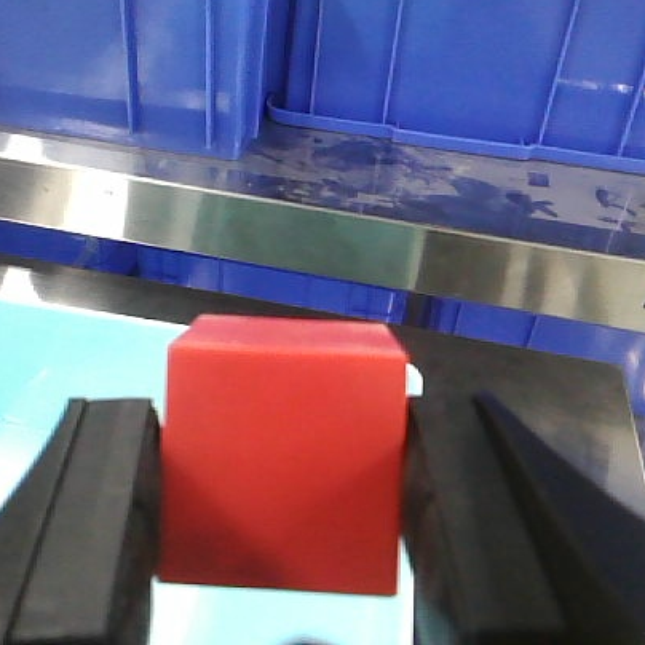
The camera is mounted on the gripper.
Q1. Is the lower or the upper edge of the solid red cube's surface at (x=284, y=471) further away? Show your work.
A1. Normal (right, down, forward): (0.10, 0.32, -0.94)
Result: lower

